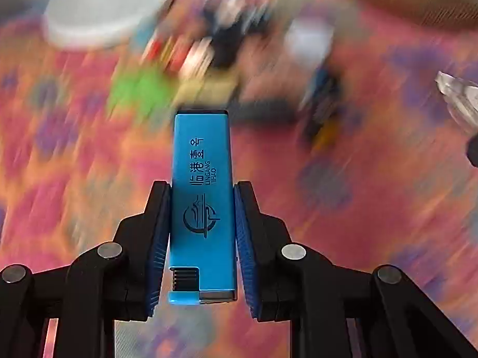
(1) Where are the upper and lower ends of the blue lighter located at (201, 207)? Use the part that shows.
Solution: (201, 110) and (201, 304)
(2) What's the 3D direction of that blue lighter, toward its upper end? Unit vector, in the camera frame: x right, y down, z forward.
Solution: [-0.07, -0.87, 0.49]
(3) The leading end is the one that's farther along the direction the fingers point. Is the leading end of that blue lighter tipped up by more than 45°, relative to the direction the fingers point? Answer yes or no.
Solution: No.
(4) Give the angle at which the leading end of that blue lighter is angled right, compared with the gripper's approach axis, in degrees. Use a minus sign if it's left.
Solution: 0
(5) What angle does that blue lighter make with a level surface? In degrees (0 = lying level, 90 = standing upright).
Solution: 2°.
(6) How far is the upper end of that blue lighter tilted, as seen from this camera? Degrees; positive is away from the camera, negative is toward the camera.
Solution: 27
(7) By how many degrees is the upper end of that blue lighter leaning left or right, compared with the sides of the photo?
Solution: 0°.
